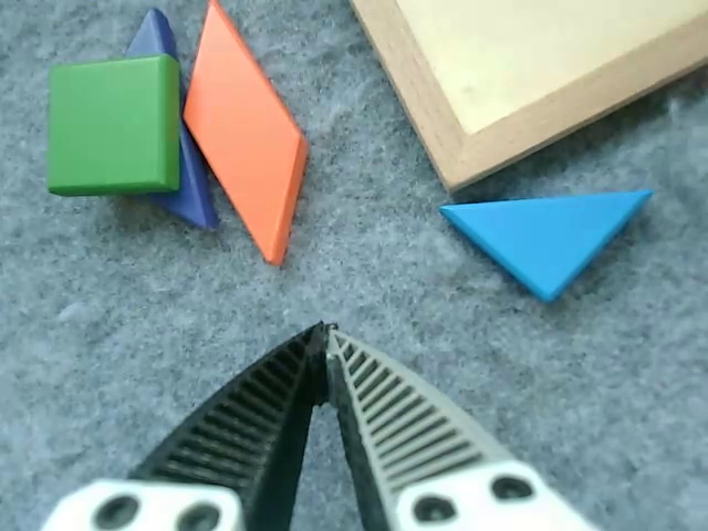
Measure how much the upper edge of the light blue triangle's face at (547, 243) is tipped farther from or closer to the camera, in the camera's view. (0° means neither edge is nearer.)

Farther by 6°

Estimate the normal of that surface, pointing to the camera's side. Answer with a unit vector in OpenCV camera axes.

(-0.20, -0.06, -0.98)

